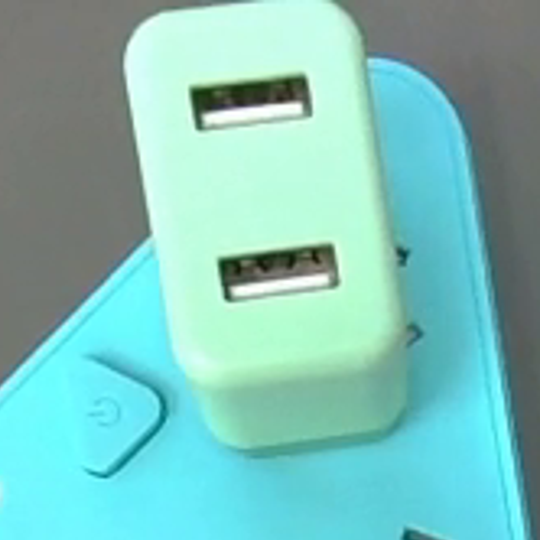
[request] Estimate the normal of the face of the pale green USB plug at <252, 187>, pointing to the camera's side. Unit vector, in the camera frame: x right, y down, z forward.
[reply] x=-0.11, y=-0.28, z=-0.95
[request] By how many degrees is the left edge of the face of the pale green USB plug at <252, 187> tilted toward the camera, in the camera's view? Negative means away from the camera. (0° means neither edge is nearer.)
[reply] -8
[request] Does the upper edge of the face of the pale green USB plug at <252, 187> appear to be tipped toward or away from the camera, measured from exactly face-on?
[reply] away
